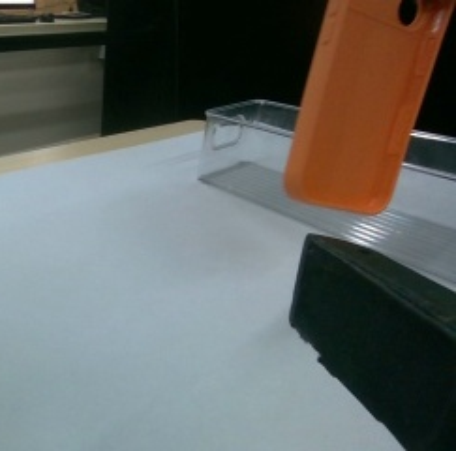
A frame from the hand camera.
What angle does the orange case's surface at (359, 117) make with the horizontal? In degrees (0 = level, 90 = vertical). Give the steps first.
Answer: Normal (right, down, forward): x=0.56, y=0.14, z=-0.82
Up: x=0.19, y=-0.87, z=-0.45
Result: 69°
